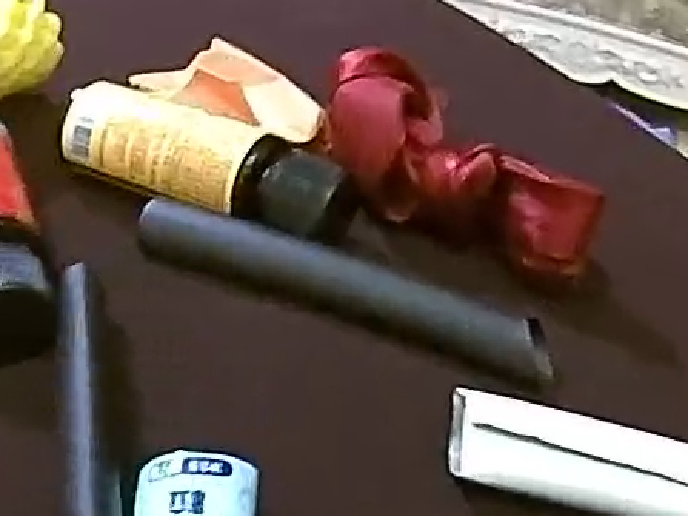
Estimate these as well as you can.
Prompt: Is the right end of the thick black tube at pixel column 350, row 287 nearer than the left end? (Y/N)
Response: Y

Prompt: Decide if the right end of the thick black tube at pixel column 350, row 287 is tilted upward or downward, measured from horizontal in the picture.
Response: down

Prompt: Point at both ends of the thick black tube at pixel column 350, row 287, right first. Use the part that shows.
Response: column 558, row 365 and column 138, row 219

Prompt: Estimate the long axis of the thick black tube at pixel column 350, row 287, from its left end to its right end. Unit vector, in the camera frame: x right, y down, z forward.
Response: (0.91, 0.30, -0.28)

